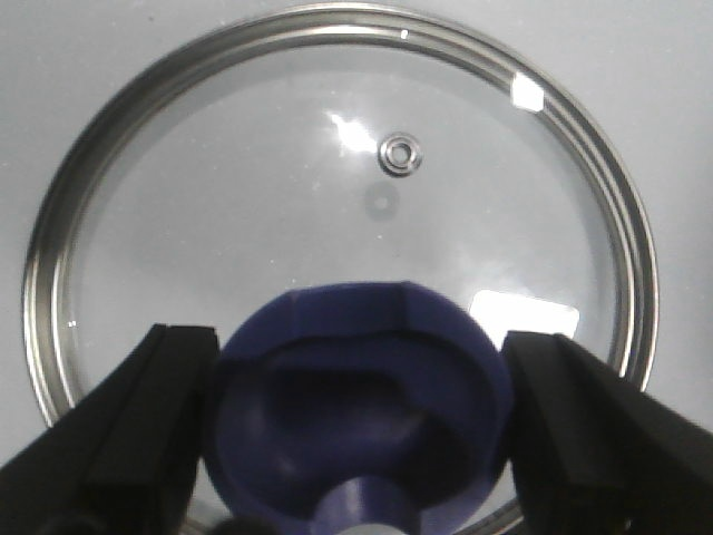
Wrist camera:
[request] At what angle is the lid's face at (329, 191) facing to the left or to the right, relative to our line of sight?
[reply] 1° to the right
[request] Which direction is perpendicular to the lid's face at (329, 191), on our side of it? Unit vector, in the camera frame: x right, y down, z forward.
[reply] (0.06, 0.25, -0.97)
